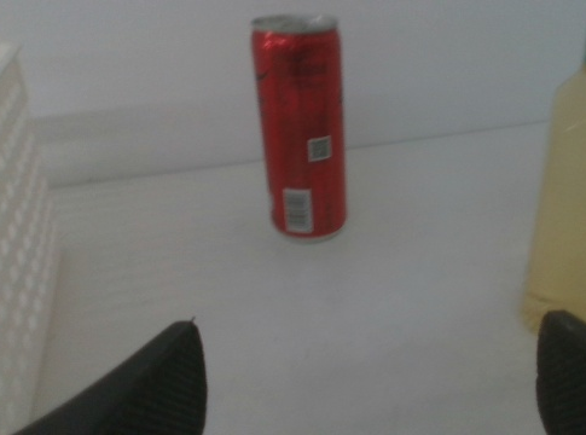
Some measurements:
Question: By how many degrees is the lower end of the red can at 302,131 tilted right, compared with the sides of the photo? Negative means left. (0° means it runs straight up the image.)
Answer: 3

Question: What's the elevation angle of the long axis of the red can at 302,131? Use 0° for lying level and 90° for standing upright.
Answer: 85 degrees

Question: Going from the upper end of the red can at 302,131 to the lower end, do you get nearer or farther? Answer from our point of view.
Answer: farther

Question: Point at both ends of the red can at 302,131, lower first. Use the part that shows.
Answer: 309,239 and 295,14

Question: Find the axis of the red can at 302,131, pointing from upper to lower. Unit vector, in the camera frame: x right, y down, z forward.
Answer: [0.06, 0.81, 0.58]

